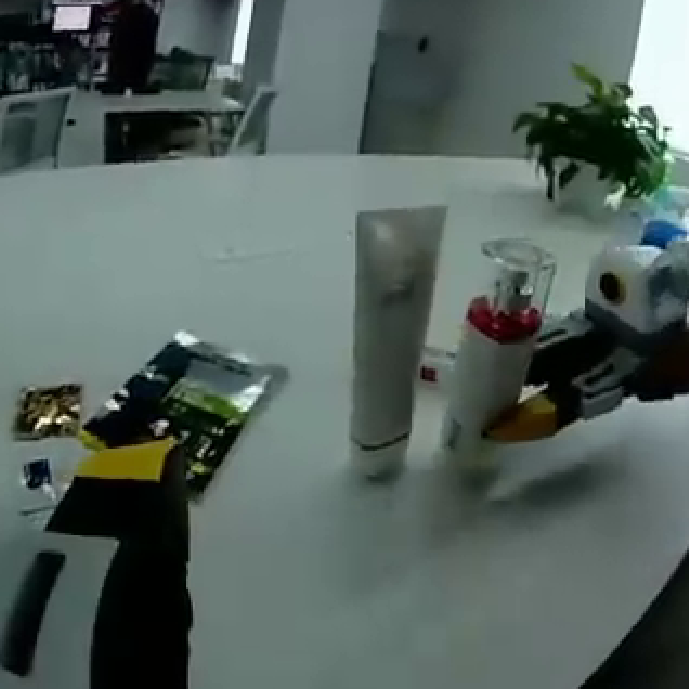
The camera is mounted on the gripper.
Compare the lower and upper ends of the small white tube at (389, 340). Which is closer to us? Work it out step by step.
Ends: lower (374, 478); upper (407, 201)
Axis, upper to lower (right, down, forward): x=-0.06, y=0.85, z=0.53
Result: upper

